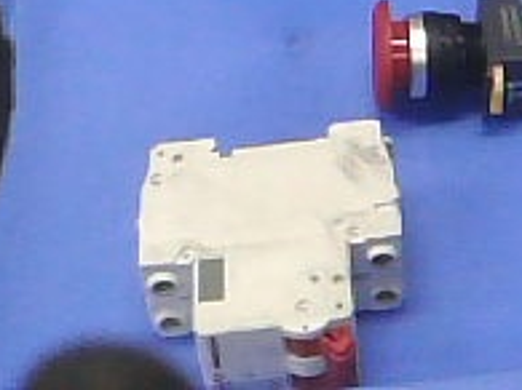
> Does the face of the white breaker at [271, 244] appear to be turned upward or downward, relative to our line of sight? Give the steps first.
Normal (right, down, forward): x=-0.09, y=-0.60, z=-0.80
Result: upward
